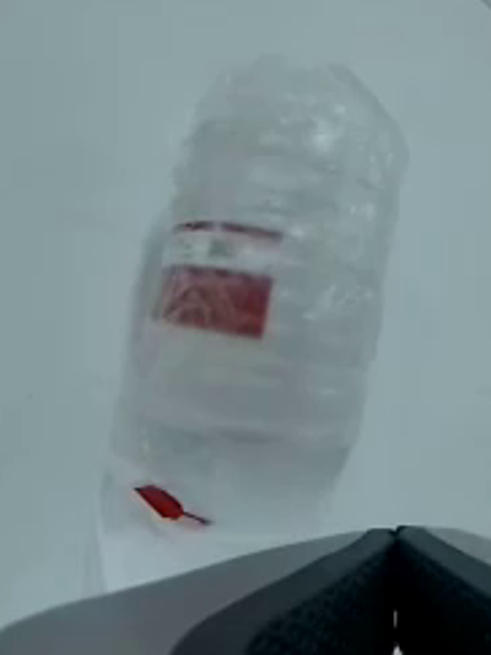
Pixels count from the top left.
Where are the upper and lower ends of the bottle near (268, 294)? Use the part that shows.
(322, 63) and (234, 529)
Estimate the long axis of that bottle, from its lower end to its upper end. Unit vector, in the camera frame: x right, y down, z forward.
[0.17, -0.99, -0.01]
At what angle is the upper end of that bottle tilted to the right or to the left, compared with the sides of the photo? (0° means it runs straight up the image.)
right by 11 degrees
